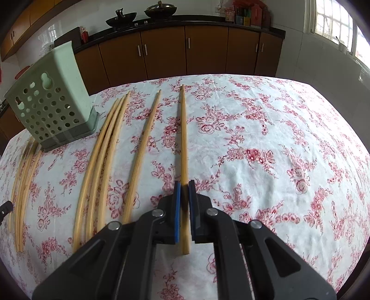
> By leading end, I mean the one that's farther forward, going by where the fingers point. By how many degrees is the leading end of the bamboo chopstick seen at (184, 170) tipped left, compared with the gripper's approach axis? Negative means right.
1
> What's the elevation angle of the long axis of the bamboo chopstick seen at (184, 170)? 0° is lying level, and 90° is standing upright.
0°
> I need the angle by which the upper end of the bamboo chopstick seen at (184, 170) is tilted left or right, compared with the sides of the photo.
1° left
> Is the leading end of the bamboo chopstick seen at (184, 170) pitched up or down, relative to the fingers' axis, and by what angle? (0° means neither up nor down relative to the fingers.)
37° up
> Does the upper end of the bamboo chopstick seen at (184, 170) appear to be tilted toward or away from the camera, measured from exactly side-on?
away from the camera
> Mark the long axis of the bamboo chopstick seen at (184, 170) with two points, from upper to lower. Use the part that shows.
(183, 84) and (185, 254)
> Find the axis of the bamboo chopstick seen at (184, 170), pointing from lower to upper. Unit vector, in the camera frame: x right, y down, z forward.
(-0.01, -0.78, 0.63)
